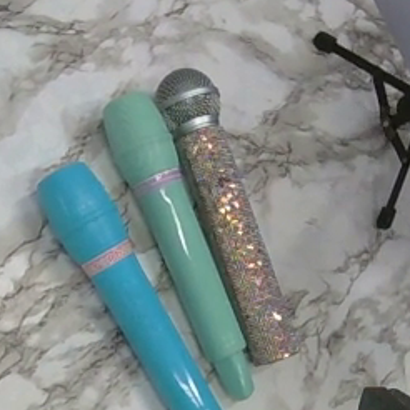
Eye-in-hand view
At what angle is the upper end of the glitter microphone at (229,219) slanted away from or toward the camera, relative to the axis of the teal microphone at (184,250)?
away by 3 degrees
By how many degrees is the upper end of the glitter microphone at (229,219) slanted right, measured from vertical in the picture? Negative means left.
-20
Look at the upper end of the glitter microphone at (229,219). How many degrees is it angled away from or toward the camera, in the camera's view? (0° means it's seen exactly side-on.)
away by 4 degrees
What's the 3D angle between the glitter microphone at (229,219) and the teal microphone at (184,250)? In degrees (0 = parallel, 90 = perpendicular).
4 degrees
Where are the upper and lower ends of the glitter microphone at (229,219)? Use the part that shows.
(176,70) and (279,359)
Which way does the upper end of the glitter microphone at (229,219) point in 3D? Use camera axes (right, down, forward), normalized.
x=-0.34, y=-0.93, z=0.10
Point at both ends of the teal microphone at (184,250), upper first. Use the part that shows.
(120,96) and (245,397)
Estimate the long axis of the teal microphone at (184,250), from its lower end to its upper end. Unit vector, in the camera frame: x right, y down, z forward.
x=-0.38, y=-0.92, z=0.05
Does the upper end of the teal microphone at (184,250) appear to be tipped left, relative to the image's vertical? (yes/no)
yes
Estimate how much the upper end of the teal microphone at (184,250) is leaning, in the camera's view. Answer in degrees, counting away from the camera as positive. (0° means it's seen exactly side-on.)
0
